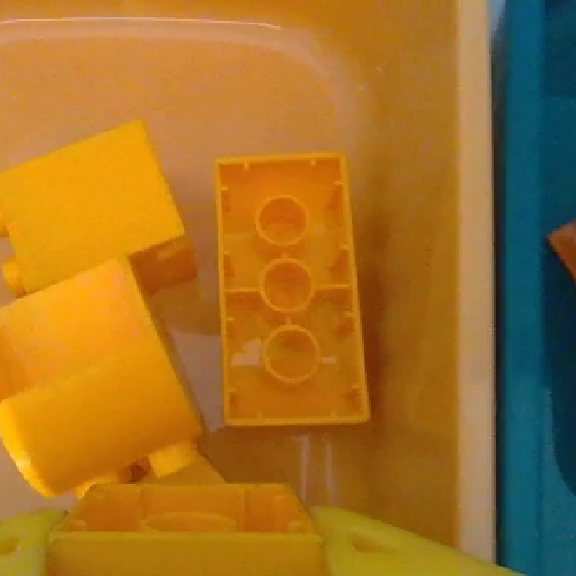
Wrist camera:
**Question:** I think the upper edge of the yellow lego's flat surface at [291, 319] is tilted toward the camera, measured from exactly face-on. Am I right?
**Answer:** Nope

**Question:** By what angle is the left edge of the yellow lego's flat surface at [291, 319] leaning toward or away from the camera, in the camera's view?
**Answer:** Toward by 4°

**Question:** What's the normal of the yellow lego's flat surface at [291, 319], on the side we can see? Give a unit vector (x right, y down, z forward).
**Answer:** x=0.06, y=-0.30, z=-0.95

